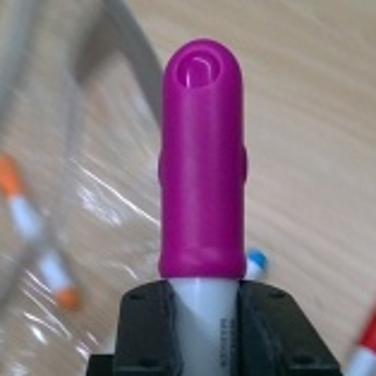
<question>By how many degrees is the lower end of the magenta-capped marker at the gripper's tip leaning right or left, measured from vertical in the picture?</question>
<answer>Right by 1°.</answer>
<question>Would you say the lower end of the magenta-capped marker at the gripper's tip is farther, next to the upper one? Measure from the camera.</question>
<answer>No.</answer>
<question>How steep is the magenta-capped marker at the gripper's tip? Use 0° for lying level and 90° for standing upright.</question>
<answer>20°.</answer>
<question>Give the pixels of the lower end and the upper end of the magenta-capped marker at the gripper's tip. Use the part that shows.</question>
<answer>(205, 277) and (201, 41)</answer>
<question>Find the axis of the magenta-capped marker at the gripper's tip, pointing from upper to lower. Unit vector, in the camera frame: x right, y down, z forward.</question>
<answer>(0.02, 0.98, -0.20)</answer>
